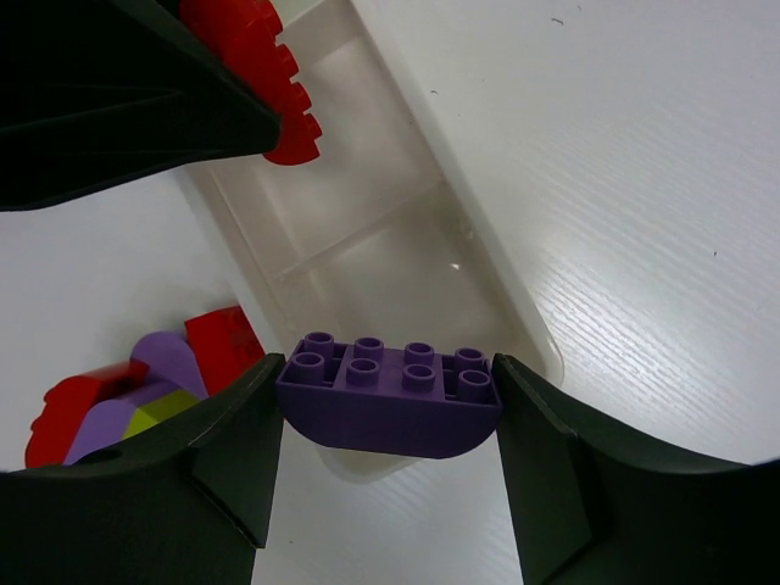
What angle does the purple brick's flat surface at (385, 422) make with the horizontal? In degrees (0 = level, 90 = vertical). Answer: 17°
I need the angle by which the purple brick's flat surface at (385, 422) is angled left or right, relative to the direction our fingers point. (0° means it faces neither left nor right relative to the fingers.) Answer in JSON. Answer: {"direction": "left", "degrees": 4}
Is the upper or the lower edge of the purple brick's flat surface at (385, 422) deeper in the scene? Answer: lower
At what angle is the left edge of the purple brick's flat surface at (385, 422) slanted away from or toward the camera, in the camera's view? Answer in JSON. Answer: {"direction": "away", "degrees": 5}
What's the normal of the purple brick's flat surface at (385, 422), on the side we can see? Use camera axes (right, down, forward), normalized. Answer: (-0.07, 0.34, -0.94)
